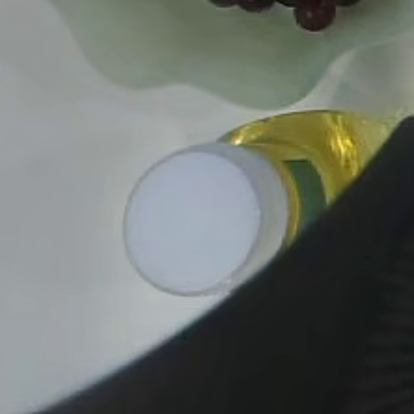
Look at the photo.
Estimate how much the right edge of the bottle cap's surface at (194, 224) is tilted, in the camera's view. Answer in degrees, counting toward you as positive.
22
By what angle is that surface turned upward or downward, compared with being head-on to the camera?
down by 4°
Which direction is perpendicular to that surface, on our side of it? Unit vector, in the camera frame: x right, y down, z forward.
x=-0.36, y=0.05, z=-0.93
